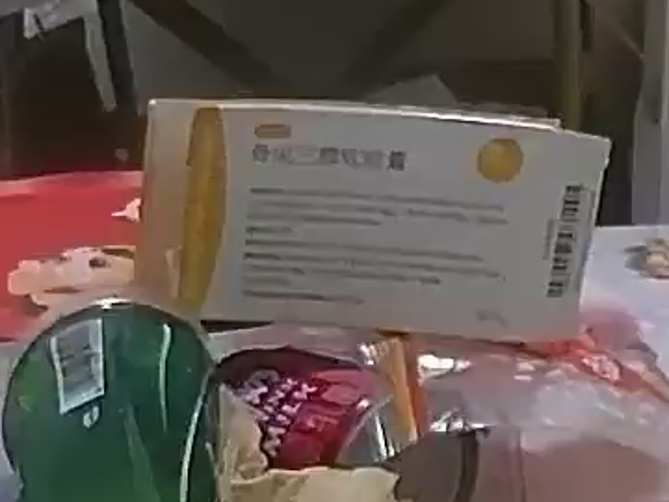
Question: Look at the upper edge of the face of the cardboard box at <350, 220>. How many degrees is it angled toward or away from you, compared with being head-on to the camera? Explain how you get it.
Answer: Normal (right, down, forward): (-0.20, 0.07, -0.98)
Result: 3 degrees toward

